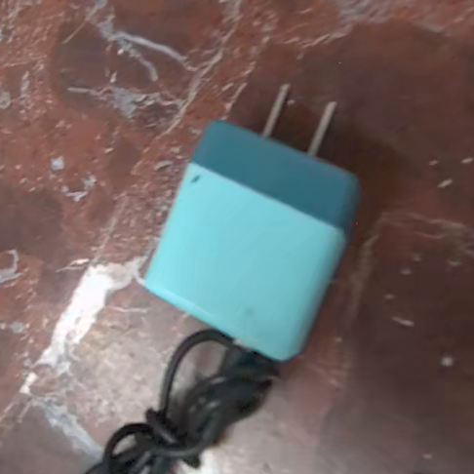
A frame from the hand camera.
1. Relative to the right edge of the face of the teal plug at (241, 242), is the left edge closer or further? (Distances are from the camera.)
further
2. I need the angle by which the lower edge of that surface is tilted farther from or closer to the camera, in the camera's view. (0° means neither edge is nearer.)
closer by 3°
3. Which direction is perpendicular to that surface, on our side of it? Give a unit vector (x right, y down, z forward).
(-0.22, -0.06, -0.97)
